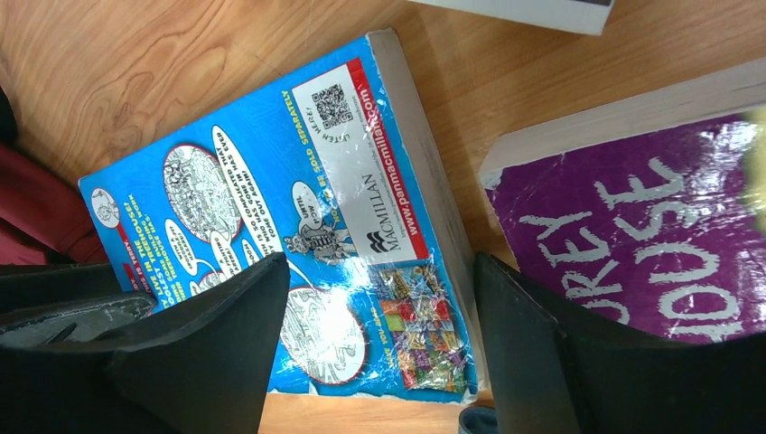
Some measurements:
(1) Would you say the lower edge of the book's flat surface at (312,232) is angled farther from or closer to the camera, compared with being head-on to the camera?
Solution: Farther.
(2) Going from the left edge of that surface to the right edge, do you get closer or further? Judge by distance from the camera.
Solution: Closer.
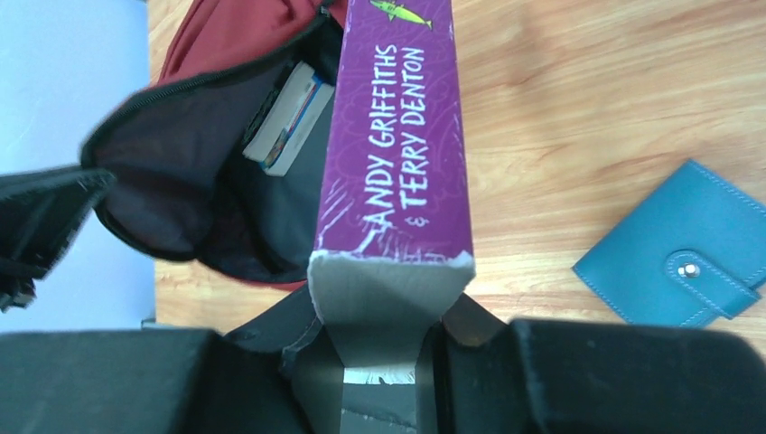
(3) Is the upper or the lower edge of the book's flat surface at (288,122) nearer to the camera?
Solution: Upper.
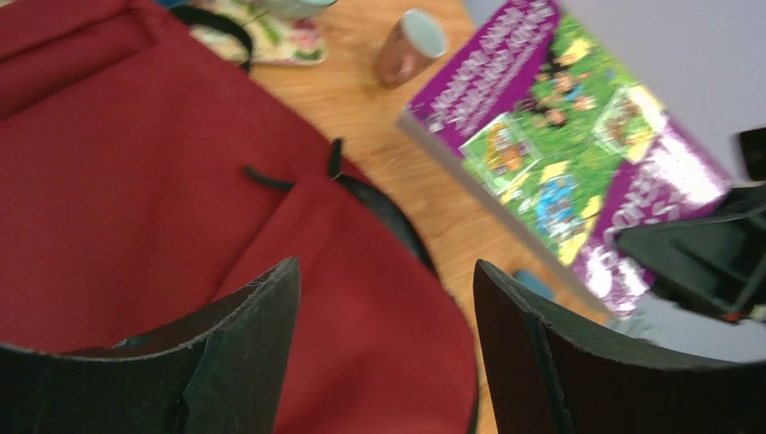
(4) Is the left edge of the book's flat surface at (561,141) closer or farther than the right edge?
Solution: Closer.
